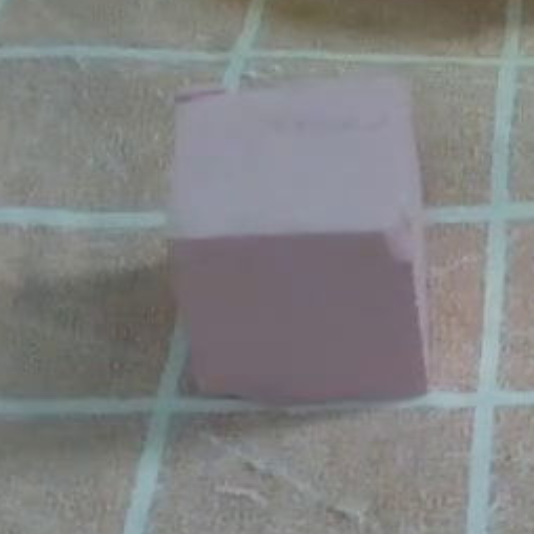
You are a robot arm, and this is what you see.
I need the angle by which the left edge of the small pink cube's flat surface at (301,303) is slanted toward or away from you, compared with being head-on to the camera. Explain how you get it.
Normal (right, down, forward): (-0.11, 0.70, -0.70)
Result: away by 8 degrees

